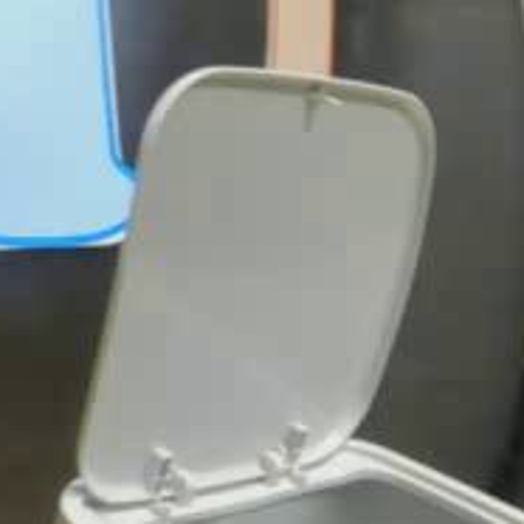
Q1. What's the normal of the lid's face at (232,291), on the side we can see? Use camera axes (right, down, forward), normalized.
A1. x=0.70, y=0.27, z=-0.66

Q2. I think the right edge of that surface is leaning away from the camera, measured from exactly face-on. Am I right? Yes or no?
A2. Yes

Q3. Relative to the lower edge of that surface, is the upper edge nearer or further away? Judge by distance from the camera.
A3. Nearer

